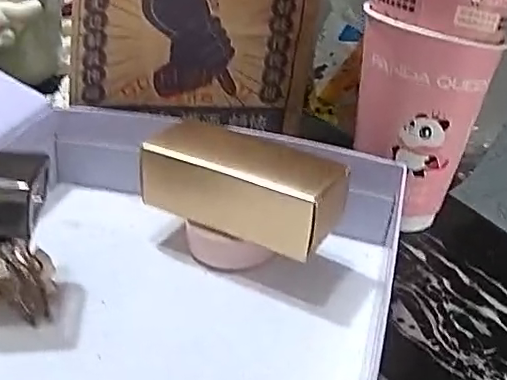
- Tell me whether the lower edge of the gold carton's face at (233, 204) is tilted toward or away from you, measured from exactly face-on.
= Away
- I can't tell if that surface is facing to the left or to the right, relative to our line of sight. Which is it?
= Left
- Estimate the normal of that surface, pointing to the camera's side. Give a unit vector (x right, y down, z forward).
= [-0.48, 0.37, -0.80]
